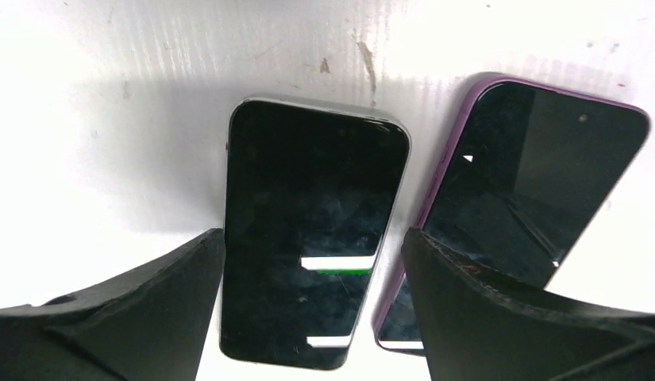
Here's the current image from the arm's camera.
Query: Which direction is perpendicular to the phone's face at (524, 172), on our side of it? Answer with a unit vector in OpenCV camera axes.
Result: [-0.02, 0.42, -0.91]
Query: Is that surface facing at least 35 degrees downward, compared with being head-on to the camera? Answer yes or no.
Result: No
